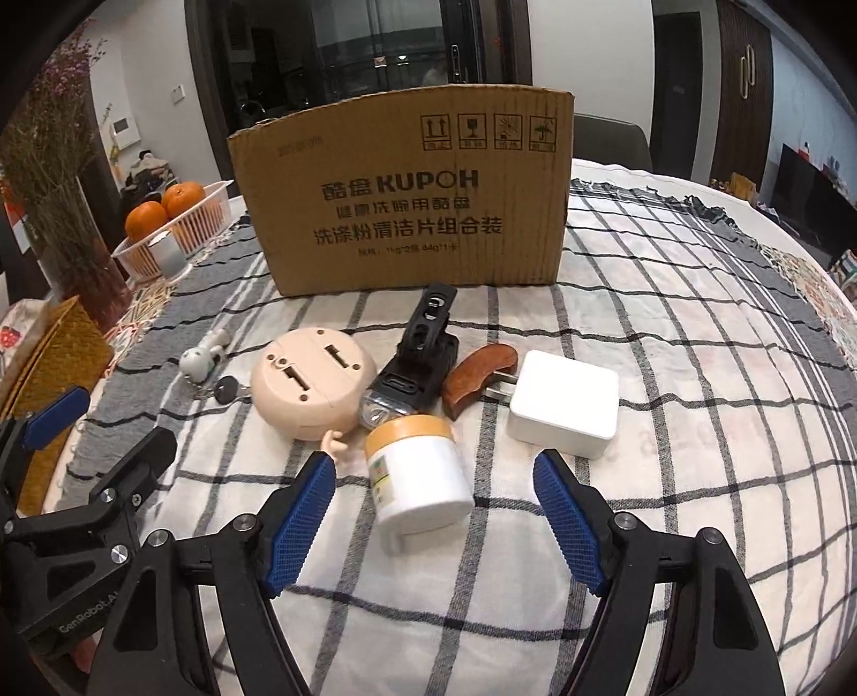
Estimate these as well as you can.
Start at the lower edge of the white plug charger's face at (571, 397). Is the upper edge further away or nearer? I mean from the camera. Further away
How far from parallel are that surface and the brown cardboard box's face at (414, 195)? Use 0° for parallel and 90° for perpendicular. 90°
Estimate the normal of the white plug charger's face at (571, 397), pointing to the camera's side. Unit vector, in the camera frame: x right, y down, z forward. (-0.10, -0.69, -0.72)
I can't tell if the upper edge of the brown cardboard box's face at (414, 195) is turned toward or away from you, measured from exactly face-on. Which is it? Toward me
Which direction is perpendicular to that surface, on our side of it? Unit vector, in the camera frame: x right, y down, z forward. (-0.06, 0.72, -0.69)
